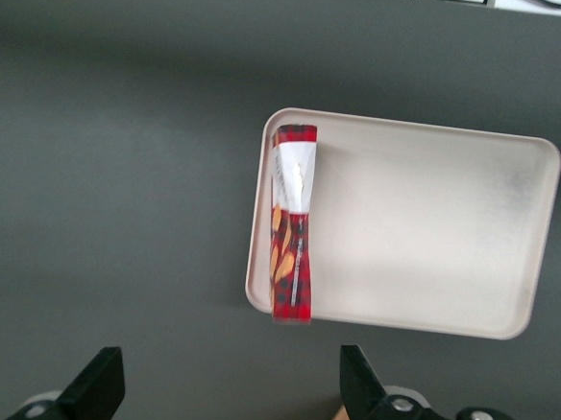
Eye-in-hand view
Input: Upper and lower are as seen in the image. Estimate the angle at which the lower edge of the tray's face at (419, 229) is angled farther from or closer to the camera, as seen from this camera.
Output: 7 deg farther
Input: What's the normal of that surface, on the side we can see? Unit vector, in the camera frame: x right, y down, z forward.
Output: x=0.05, y=0.06, z=-1.00
